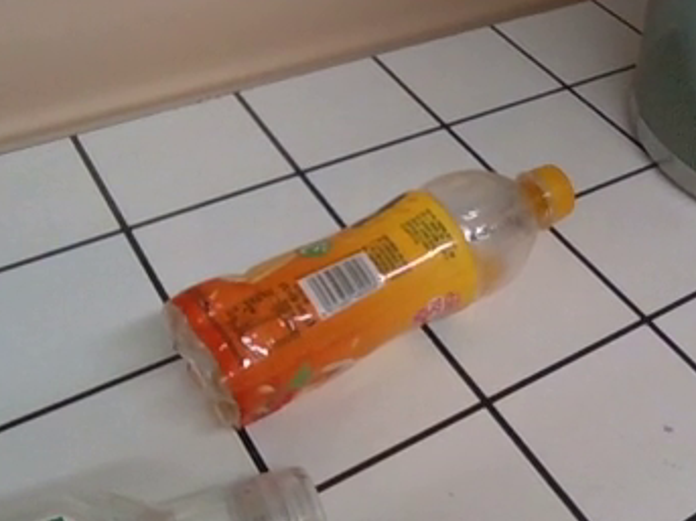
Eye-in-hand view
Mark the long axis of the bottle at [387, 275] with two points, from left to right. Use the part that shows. [195, 381] and [567, 177]
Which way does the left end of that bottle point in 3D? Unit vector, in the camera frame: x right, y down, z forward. (-0.82, 0.45, -0.35)
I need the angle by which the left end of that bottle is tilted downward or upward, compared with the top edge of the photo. 29° down.
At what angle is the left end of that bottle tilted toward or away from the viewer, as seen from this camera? 24° toward.
